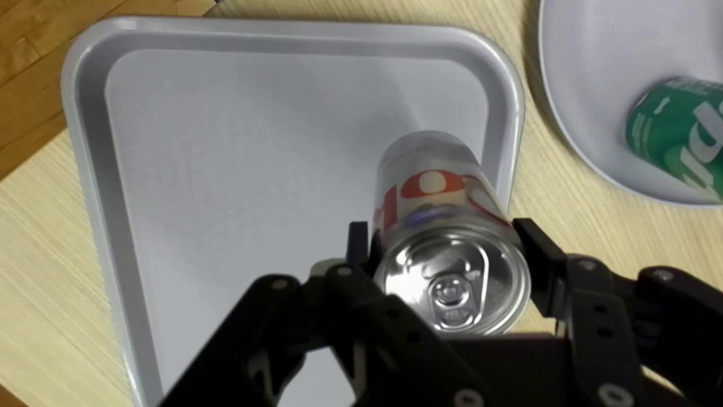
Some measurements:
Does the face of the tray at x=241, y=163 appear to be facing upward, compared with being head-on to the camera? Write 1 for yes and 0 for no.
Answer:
0
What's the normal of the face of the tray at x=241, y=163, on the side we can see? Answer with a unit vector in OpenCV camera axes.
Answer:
x=-0.05, y=0.38, z=-0.92
